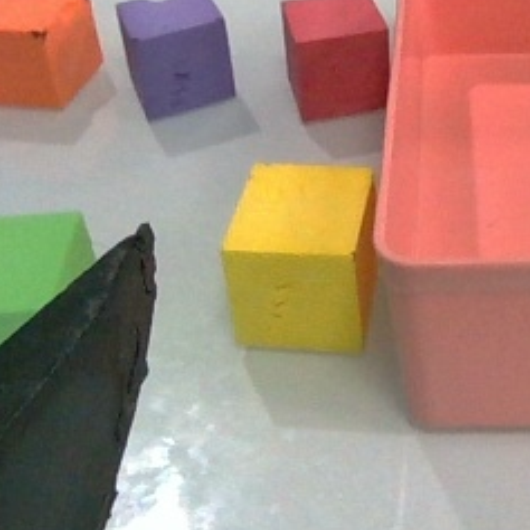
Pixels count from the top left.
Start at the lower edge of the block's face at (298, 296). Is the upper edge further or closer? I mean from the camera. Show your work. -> Normal (right, down, forward): (-0.24, 0.69, -0.68)
Result: Closer.
